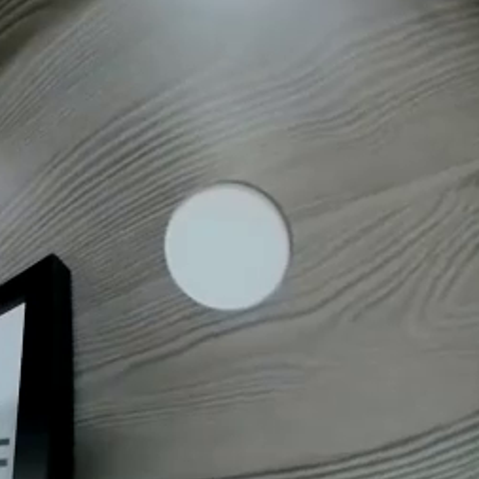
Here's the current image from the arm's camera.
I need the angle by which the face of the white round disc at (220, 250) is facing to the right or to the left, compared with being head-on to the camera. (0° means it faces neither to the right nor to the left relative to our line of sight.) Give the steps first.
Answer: Normal (right, down, forward): (0.18, 0.04, -0.98)
Result: 7 deg to the right
